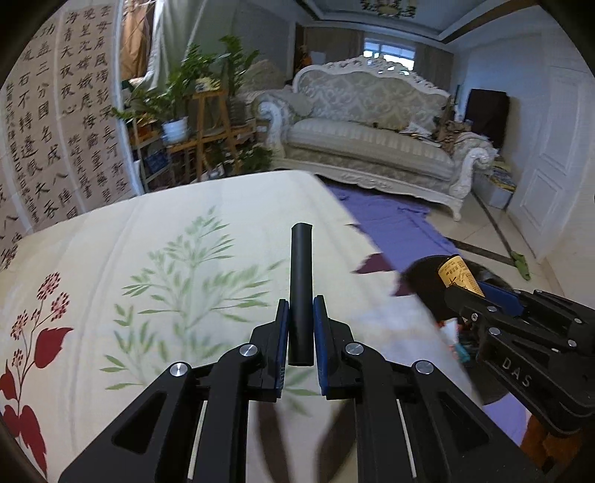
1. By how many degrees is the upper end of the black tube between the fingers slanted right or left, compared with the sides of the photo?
0 degrees
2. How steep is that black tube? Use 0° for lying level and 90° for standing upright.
12 degrees
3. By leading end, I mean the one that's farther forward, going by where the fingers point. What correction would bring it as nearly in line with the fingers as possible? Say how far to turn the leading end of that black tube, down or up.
turn it 39 degrees down
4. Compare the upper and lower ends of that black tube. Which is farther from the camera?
upper
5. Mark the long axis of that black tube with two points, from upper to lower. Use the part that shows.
x=301, y=222 and x=301, y=366
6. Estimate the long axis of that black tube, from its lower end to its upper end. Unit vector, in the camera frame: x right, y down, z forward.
x=0.01, y=-0.79, z=0.61
